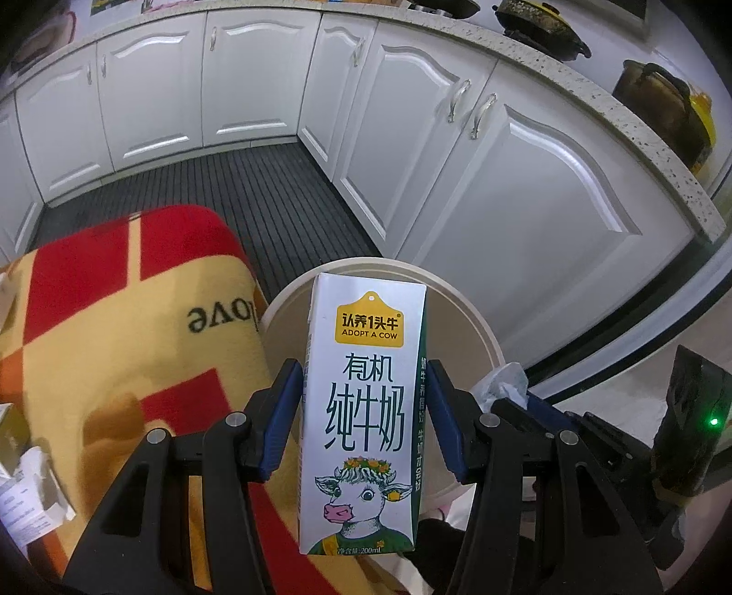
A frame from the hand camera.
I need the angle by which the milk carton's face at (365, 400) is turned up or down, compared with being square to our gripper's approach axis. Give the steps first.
Normal (right, down, forward): (0.09, -0.42, -0.90)
Fingers: (-0.02, -0.26, 0.97)
Result: up by 40°
